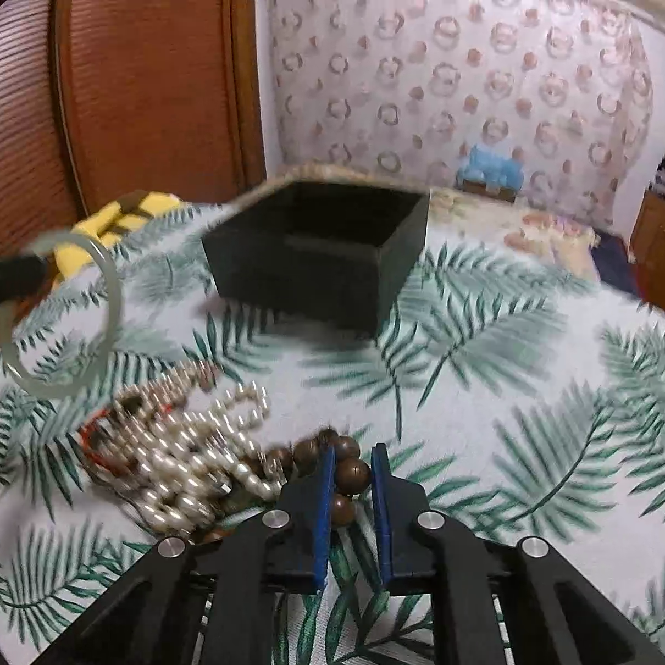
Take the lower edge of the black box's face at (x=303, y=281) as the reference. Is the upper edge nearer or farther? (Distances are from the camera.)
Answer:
nearer
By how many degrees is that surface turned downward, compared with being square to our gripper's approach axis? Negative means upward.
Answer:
35
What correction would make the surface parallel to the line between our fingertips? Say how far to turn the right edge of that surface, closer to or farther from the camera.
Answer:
turn it 23 deg farther from the camera
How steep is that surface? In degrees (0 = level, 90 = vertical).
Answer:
89 deg
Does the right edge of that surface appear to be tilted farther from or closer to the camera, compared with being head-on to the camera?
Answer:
closer
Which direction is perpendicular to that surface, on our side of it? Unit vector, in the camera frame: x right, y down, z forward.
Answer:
(-0.43, 0.64, -0.64)
